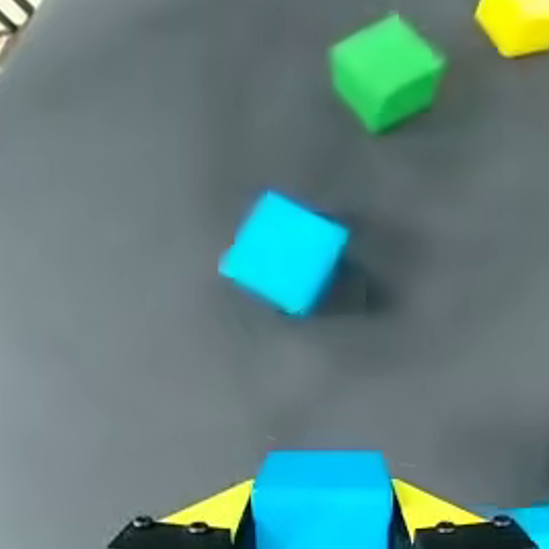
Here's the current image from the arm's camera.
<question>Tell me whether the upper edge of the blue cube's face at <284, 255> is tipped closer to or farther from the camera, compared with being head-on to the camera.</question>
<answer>farther</answer>
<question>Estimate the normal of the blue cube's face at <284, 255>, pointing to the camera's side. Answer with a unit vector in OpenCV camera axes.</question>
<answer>(-0.16, -0.12, -0.98)</answer>
